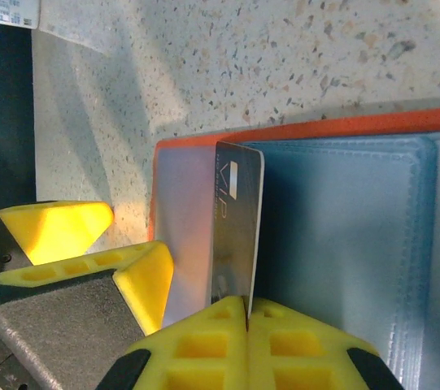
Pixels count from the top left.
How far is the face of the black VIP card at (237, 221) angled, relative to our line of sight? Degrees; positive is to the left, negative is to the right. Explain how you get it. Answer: Normal (right, down, forward): (-0.97, -0.02, -0.25)
Result: 72
